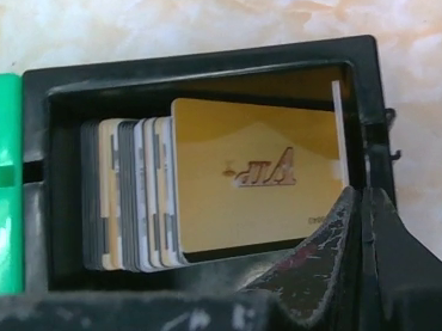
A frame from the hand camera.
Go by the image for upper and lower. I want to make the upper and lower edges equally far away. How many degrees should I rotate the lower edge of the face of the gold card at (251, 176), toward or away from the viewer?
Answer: turn it away from the viewer by 3°
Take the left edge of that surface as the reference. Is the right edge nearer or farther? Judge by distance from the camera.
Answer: farther
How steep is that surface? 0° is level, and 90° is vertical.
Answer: 21°
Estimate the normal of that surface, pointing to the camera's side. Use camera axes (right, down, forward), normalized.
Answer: [0.10, -0.07, -0.99]
